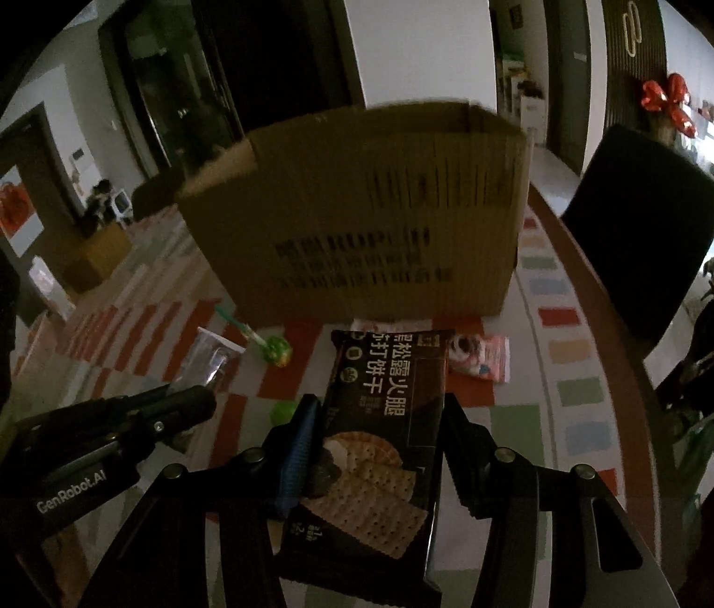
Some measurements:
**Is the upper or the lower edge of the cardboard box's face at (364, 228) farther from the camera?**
the lower edge

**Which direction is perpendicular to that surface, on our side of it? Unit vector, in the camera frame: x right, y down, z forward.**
[-0.10, 0.76, -0.64]

